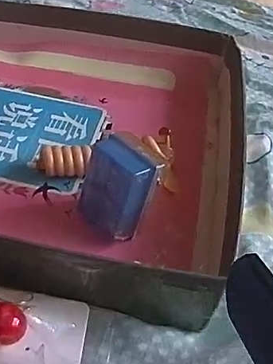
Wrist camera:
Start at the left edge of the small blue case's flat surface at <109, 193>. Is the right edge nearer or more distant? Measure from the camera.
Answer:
Nearer.
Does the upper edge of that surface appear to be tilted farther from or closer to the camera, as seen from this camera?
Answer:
Closer to the camera.
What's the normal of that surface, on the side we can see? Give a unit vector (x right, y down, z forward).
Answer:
x=-0.66, y=0.26, z=-0.70
